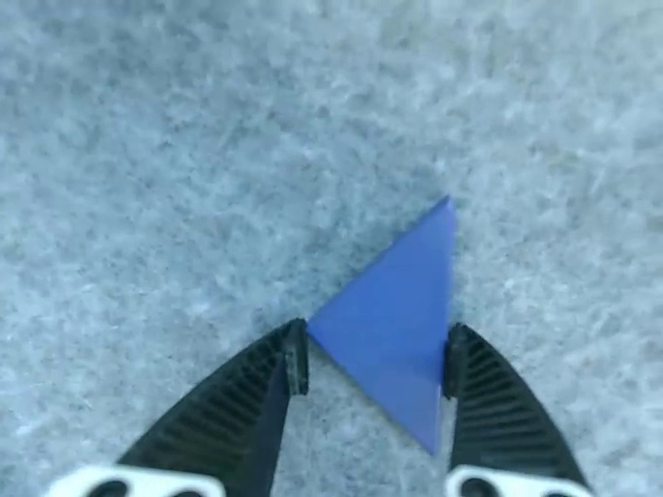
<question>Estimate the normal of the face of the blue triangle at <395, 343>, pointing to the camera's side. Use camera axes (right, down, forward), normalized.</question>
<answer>(-0.17, 0.16, -0.97)</answer>
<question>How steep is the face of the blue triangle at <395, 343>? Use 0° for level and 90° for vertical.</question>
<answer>6 degrees.</answer>
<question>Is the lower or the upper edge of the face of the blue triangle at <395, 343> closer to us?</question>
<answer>The upper edge.</answer>
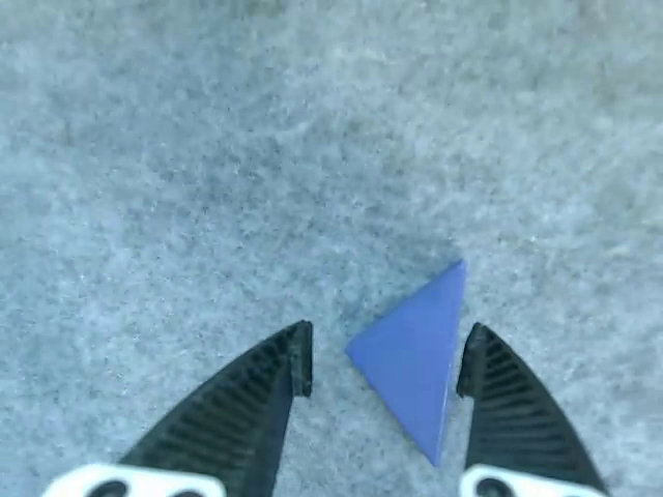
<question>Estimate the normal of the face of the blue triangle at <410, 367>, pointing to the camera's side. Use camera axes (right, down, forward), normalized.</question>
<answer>(-0.34, 0.03, -0.94)</answer>
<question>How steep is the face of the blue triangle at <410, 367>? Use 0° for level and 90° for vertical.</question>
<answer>8 degrees.</answer>
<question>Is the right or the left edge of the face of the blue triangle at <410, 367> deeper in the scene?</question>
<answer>The left edge.</answer>
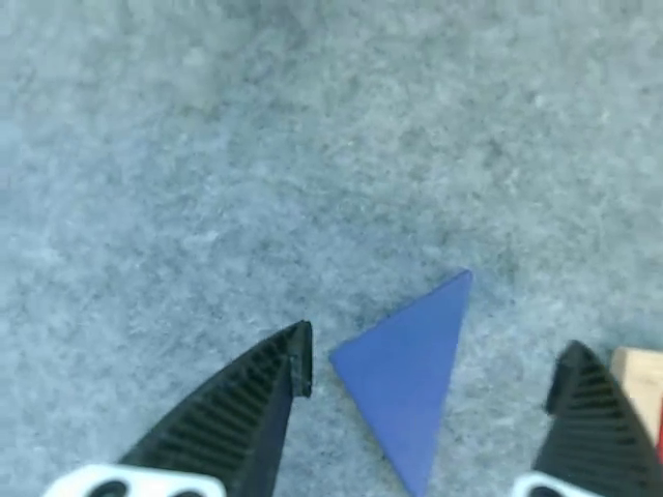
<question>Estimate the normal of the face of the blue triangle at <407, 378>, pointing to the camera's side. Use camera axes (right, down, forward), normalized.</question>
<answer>(-0.13, -0.06, -0.99)</answer>
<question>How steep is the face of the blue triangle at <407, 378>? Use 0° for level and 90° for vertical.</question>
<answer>2 degrees.</answer>
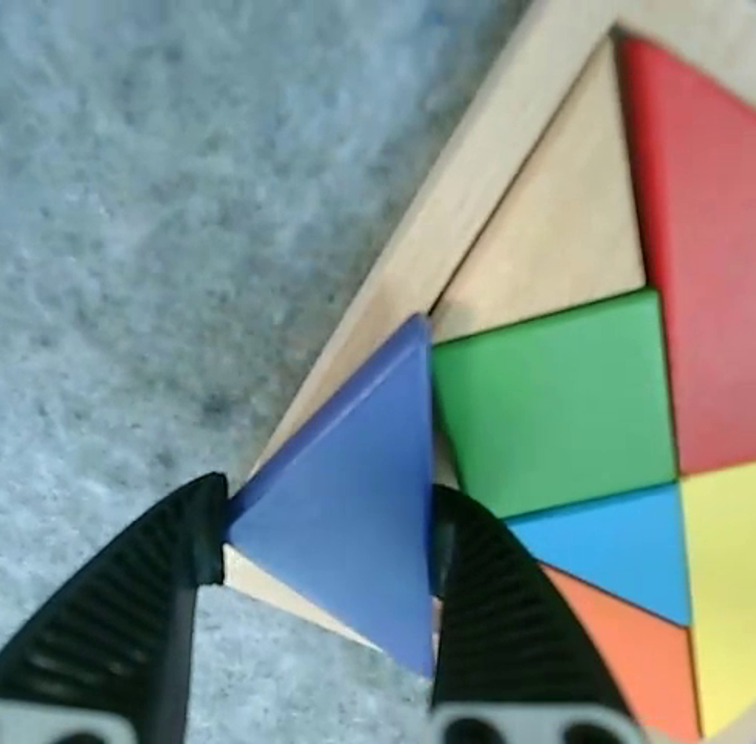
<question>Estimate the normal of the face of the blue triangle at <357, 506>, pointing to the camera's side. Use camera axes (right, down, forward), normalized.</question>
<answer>(0.02, 0.38, -0.92)</answer>
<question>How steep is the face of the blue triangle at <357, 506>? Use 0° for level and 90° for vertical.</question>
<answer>5 degrees.</answer>
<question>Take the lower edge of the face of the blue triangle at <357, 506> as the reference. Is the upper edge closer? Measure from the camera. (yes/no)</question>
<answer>Yes.</answer>
